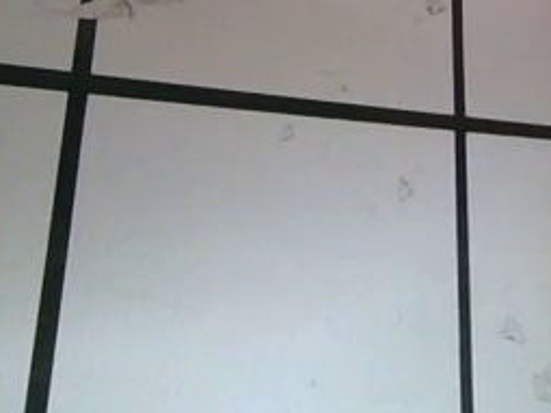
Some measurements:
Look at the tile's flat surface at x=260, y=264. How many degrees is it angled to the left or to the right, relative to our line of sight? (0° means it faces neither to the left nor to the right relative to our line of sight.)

right by 29°

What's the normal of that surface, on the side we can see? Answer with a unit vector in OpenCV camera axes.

(0.49, -0.01, -0.87)

